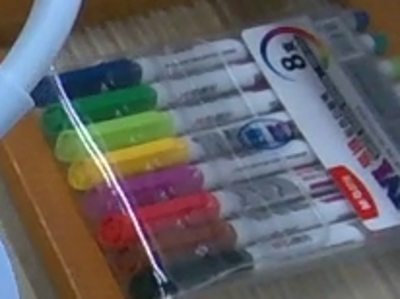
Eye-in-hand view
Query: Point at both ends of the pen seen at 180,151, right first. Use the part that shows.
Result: 309,124 and 68,174
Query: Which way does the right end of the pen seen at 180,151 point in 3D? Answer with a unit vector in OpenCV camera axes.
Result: [0.76, -0.13, 0.63]
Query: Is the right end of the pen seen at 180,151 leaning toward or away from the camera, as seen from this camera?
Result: away from the camera
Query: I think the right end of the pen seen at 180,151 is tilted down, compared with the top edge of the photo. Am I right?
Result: no
